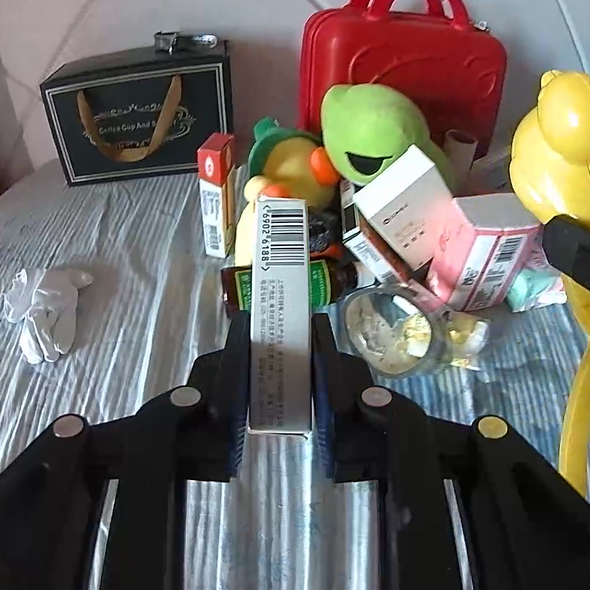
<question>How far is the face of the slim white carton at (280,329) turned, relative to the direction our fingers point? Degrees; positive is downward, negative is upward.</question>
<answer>-45</answer>
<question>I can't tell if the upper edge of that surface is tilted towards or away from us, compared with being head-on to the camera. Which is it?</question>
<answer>away from us</answer>
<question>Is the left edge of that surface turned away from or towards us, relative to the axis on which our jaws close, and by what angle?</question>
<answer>0°</answer>
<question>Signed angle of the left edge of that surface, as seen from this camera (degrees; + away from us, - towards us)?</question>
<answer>-2</answer>
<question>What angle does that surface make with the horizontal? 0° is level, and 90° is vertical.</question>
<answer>21°</answer>
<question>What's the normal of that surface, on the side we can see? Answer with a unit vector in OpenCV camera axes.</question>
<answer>(0.07, -0.33, -0.94)</answer>
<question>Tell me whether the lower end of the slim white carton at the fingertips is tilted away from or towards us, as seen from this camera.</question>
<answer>towards us</answer>
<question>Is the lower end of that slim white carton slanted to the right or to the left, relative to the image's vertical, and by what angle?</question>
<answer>to the left by 1°</answer>
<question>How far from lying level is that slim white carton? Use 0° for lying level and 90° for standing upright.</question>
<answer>21°</answer>
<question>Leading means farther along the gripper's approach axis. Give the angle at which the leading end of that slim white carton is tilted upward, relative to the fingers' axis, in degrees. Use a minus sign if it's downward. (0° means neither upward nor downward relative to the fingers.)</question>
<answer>45</answer>
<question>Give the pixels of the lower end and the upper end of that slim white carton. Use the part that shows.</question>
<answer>(279,437) and (282,196)</answer>
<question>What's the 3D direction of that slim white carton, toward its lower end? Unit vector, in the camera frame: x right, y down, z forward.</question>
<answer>(0.01, 0.94, -0.33)</answer>
